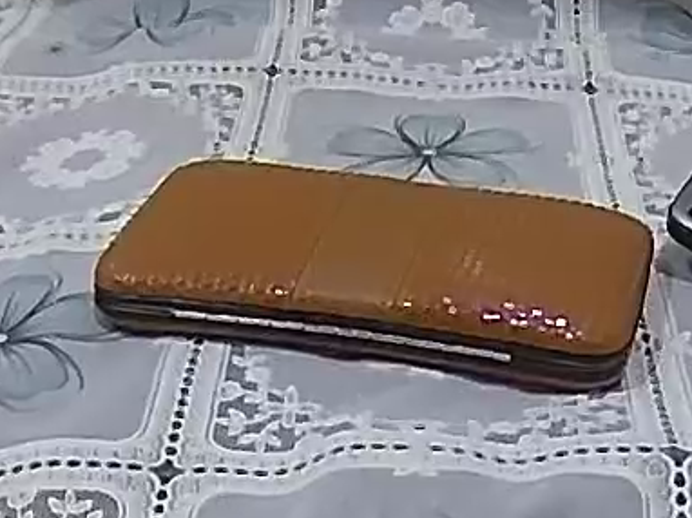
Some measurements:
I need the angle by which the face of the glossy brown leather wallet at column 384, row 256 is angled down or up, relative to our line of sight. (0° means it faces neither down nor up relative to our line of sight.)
up by 57°
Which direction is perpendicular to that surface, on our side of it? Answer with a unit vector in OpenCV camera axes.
[-0.03, -0.84, -0.54]
